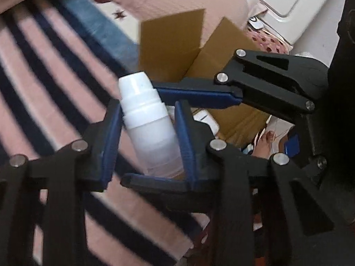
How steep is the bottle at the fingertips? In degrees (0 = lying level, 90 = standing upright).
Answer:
15 deg
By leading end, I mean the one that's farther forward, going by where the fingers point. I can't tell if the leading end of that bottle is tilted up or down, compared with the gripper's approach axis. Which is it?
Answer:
up
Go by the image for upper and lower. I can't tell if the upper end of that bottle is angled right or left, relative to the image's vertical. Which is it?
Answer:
left
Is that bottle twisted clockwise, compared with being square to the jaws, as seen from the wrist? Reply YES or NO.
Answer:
NO
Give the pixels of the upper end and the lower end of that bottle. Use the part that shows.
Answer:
<129, 74> and <170, 178>
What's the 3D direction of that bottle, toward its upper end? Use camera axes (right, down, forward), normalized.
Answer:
(-0.38, -0.92, -0.05)
